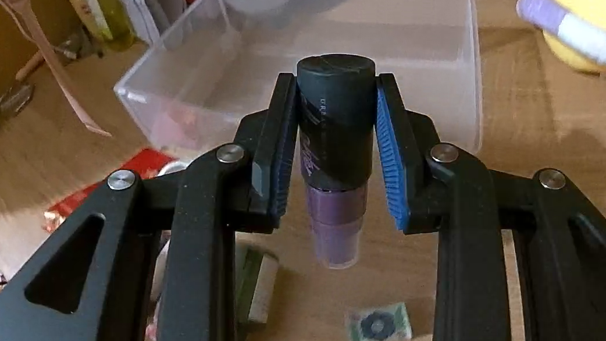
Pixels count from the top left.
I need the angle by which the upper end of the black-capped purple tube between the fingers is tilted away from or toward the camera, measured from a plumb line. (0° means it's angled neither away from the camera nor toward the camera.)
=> 22° away
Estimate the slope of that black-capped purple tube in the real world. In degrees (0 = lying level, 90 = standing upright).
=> 65°
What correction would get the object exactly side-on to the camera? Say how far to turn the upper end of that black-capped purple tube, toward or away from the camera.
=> turn it 37° away from the camera
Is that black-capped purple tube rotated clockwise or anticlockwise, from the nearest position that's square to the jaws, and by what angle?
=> 0°
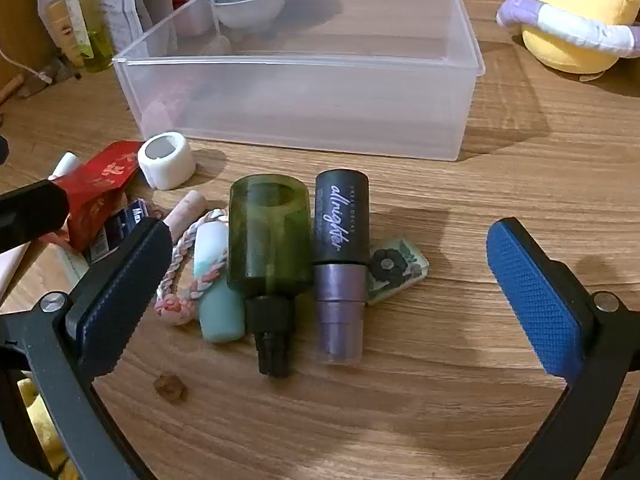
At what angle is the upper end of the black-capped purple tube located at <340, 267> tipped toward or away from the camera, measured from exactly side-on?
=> 3° away
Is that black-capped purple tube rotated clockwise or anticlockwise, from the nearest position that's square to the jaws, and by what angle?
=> 1° clockwise
